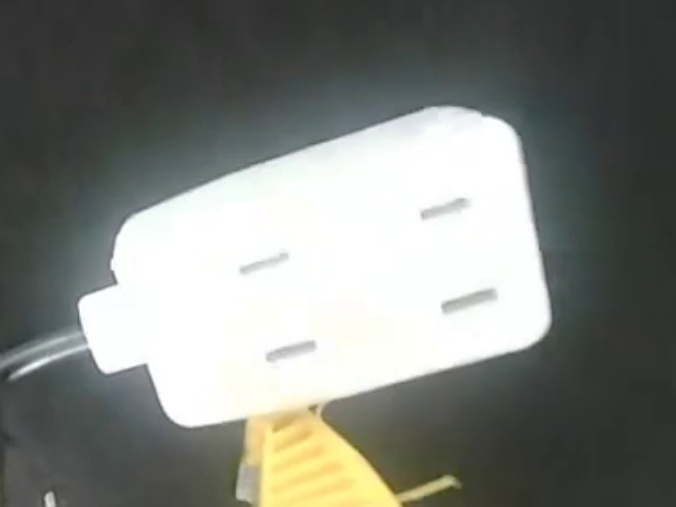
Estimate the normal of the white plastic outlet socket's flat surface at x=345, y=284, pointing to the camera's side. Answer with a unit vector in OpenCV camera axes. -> x=0.09, y=0.35, z=-0.93
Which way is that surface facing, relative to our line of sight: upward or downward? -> Downward.
